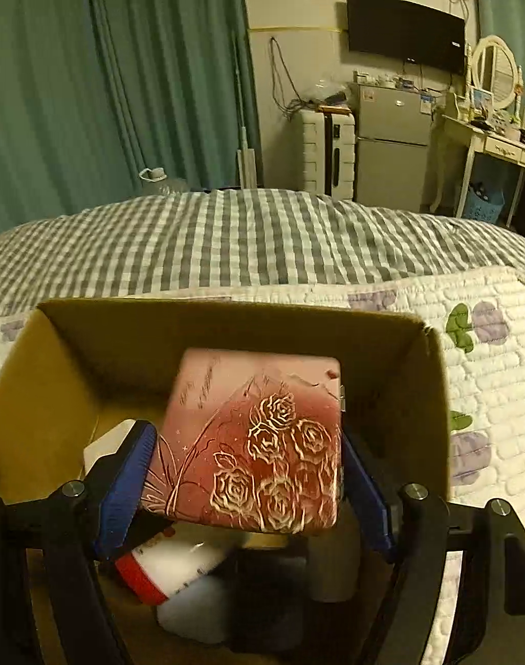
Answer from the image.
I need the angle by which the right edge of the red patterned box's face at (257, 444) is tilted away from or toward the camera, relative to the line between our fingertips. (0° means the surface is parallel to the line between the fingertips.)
5 deg toward
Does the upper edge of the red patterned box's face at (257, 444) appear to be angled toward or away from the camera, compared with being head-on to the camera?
Away
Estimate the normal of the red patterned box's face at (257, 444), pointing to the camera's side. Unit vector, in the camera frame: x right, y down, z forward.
x=-0.04, y=-0.62, z=-0.78
